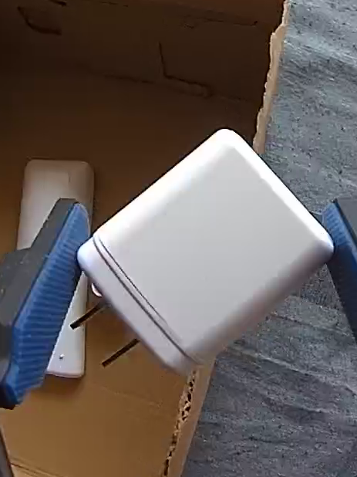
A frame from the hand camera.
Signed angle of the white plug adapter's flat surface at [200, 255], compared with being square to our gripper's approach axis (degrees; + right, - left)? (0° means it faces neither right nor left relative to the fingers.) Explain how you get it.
Normal (right, down, forward): [-0.13, -0.04, -0.99]
Fingers: [0.05, -0.55, 0.83]
Result: -5

